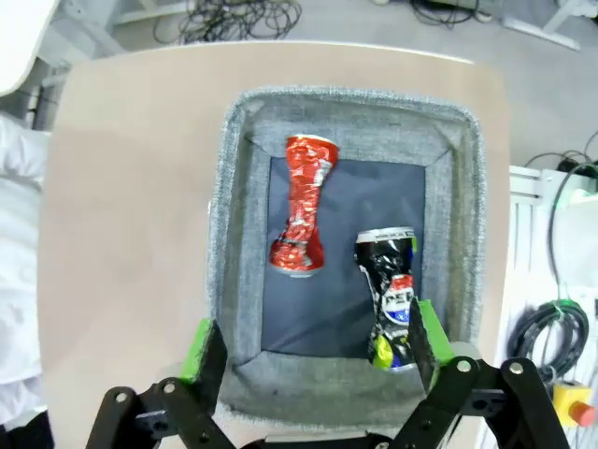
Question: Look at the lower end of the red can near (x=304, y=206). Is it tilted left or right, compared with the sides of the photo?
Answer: Left

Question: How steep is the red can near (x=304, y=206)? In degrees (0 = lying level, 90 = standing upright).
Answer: 2°

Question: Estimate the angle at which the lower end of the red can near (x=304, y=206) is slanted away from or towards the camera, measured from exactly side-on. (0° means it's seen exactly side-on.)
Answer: Towards by 6°

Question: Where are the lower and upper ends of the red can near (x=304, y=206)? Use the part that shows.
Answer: (x=292, y=276) and (x=315, y=136)

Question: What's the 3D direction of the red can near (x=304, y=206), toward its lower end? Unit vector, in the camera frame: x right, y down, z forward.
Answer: x=-0.16, y=0.99, z=-0.04

